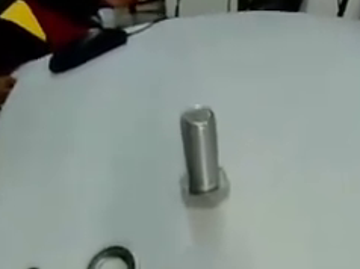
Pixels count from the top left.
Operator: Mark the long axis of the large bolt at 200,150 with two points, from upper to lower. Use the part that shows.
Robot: 195,107 and 205,194
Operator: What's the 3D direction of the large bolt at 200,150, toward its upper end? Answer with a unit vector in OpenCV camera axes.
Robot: [-0.14, -0.80, -0.59]
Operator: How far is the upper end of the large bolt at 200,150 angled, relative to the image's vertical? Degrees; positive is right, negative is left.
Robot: -6
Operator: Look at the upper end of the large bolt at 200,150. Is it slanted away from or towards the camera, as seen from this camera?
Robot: towards
